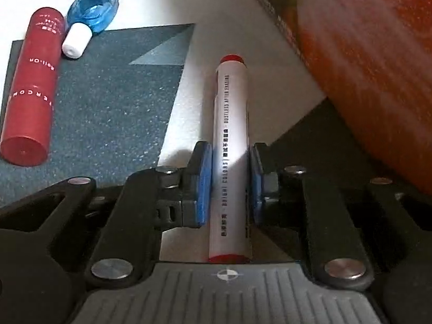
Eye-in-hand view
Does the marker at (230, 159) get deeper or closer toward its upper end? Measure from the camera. Deeper.
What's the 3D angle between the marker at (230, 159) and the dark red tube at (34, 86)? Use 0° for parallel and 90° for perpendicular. 15°.
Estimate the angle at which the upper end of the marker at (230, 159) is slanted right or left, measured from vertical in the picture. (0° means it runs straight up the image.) 0°.
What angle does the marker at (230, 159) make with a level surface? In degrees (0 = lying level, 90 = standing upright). 8°.
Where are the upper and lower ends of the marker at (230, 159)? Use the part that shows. (230, 54) and (229, 263)
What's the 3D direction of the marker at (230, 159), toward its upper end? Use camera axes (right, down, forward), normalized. x=0.03, y=-0.75, z=0.66
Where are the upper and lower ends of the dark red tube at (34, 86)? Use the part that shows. (52, 8) and (21, 165)
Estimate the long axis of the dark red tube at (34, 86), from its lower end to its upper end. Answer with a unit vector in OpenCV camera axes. x=-0.18, y=-0.82, z=0.54
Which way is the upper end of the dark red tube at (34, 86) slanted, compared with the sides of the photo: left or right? Right.
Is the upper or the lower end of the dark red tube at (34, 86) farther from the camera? Upper.
